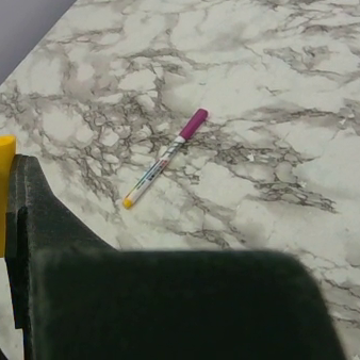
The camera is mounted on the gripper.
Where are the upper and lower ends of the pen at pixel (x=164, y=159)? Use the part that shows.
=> (x=205, y=110) and (x=124, y=206)
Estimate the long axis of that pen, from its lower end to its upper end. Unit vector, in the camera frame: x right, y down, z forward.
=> (0.61, -0.75, 0.26)
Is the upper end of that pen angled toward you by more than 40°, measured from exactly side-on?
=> No
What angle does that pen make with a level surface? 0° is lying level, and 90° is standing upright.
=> 1°
